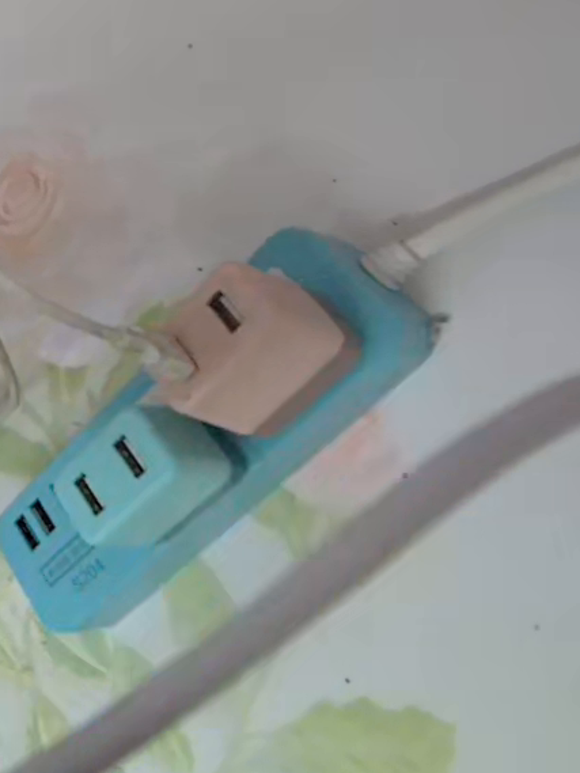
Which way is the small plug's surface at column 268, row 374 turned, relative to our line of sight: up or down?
down
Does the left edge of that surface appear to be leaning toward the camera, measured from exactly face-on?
yes
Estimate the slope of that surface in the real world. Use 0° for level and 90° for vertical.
76 degrees
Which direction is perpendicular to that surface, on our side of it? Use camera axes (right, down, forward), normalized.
x=0.53, y=0.69, z=-0.49
